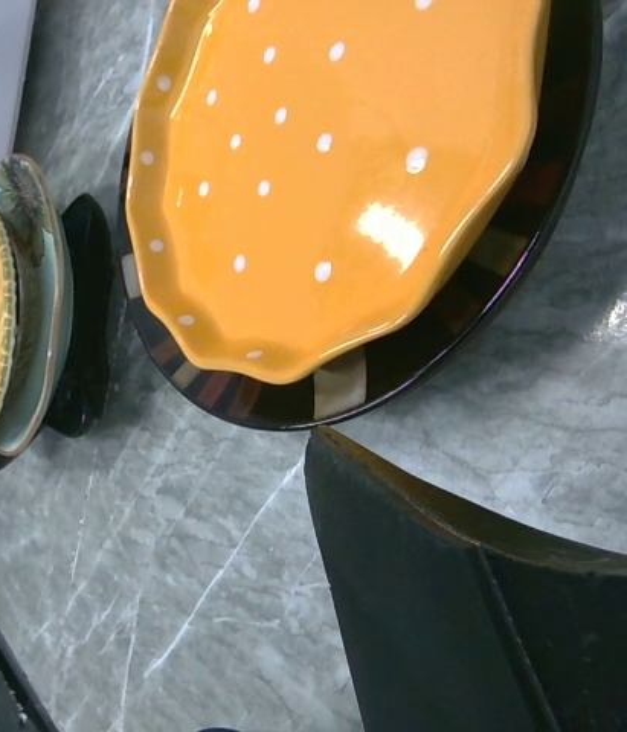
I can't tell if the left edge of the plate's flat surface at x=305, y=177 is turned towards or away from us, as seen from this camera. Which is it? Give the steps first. Normal (right, down, forward): (-0.66, -0.03, -0.75)
Result: Away.
